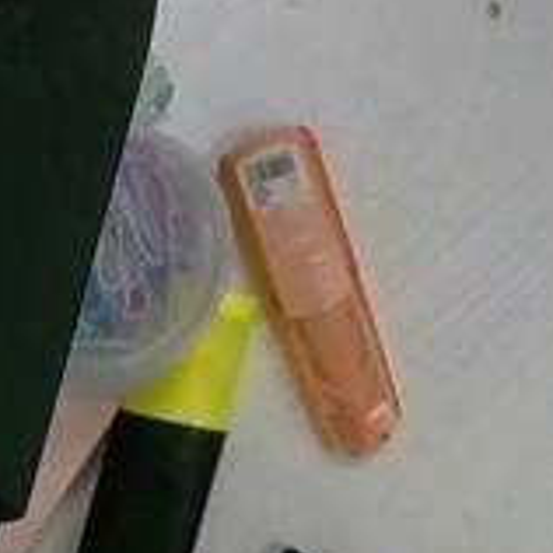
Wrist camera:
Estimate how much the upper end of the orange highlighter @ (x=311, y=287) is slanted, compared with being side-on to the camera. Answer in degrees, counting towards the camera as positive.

4

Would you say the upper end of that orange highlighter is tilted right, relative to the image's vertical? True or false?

False

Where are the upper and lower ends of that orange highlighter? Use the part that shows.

(x=257, y=130) and (x=368, y=453)

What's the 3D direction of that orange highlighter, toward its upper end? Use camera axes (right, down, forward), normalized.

(-0.35, -0.93, -0.05)

